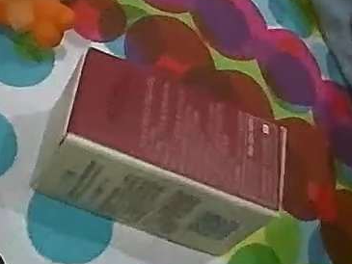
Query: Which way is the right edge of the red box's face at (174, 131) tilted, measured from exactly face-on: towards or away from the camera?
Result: Away
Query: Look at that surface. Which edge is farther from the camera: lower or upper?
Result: Upper
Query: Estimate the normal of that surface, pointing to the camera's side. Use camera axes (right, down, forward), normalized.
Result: (0.44, -0.49, -0.75)
